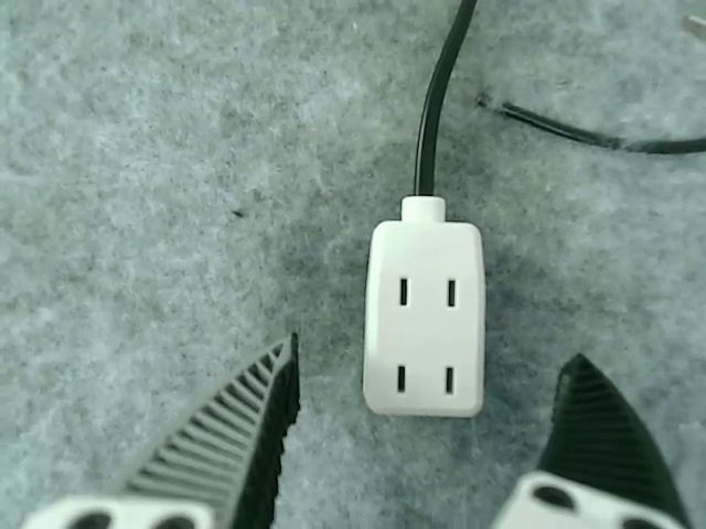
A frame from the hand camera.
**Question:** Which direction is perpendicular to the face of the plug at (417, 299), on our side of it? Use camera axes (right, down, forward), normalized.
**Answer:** [-0.08, -0.19, -0.98]

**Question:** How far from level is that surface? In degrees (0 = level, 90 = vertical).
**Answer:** 10 degrees

